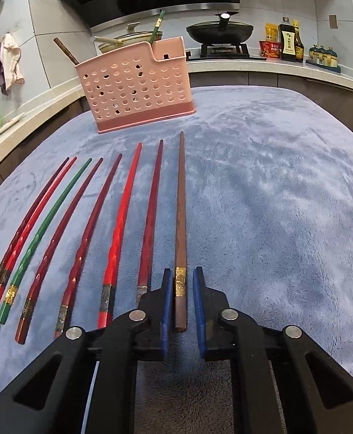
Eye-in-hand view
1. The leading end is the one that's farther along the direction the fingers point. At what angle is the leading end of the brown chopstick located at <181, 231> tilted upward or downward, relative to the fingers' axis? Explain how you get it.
Ends: upper <182, 132>; lower <180, 331>
Axis, lower to upper (right, down, forward): x=0.02, y=-0.72, z=0.69
Fingers: x=0.03, y=-0.22, z=0.97
Result: 33° up
